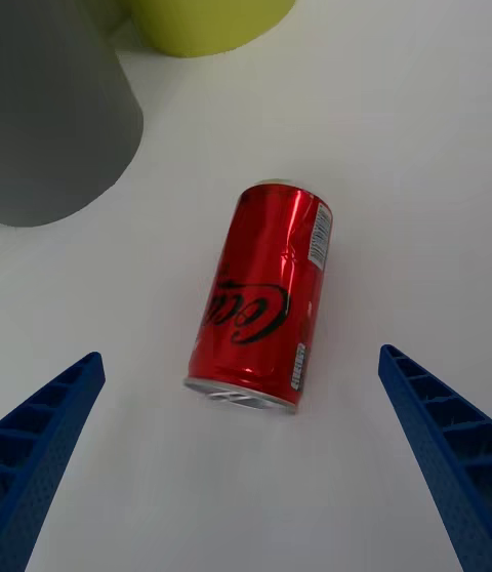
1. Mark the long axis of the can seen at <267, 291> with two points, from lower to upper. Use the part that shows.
<240, 406> and <292, 182>
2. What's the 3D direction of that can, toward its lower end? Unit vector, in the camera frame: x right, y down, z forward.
x=-0.23, y=0.91, z=-0.34
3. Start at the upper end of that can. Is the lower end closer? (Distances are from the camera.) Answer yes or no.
Yes
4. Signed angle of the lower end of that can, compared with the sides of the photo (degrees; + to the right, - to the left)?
-13
